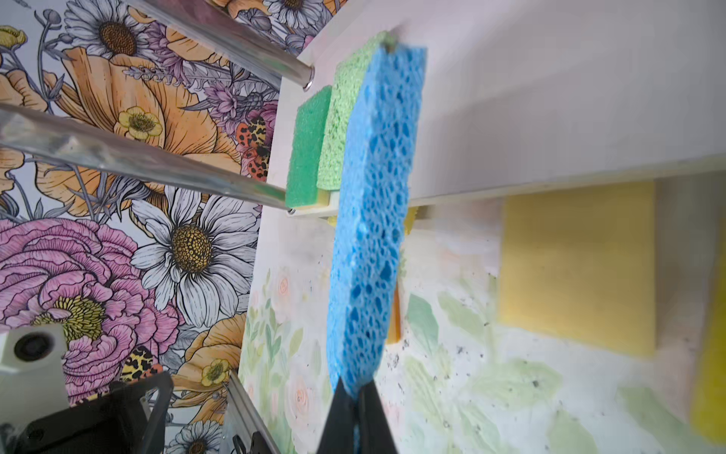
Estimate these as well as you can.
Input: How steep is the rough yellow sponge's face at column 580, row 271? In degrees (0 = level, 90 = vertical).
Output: 2 deg
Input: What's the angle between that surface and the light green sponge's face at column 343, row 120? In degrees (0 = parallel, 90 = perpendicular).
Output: 1 deg
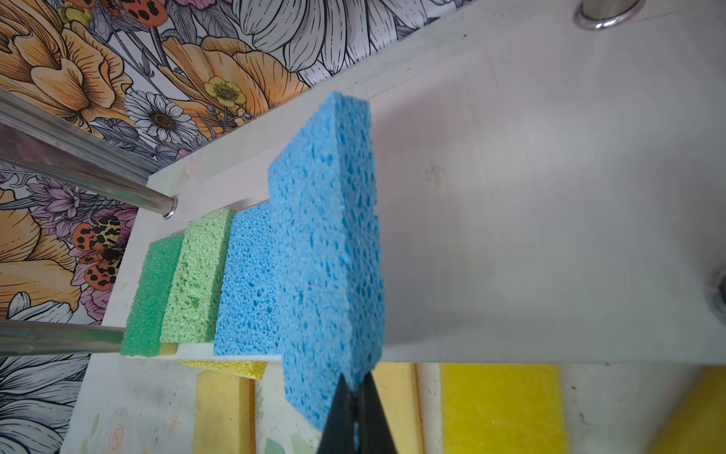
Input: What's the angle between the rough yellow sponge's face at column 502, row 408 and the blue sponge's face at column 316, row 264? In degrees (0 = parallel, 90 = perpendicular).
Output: 25 deg
